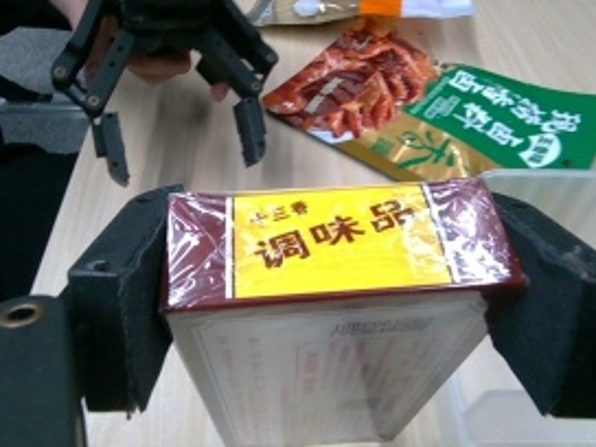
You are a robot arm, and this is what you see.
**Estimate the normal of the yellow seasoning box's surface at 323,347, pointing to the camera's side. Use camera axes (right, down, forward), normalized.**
(0.11, 0.82, -0.56)

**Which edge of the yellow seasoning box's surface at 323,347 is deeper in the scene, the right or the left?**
The right edge.

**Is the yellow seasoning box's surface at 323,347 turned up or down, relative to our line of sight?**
Down.

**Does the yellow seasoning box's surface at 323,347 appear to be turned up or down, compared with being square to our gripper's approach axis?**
Down.

